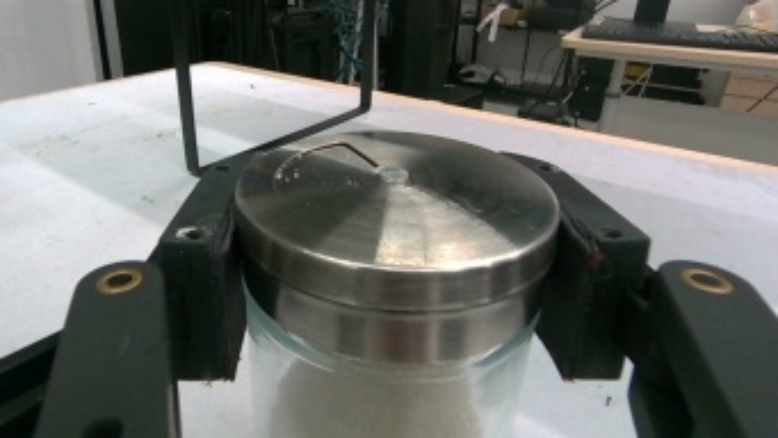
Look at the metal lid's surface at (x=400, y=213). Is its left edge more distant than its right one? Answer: no
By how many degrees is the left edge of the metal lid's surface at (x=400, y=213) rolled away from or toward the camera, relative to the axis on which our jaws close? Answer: toward by 1°
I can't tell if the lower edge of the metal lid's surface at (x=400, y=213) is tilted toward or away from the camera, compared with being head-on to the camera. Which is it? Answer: toward
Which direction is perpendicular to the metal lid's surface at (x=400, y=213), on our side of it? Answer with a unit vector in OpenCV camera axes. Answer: x=0.08, y=-0.85, z=-0.52
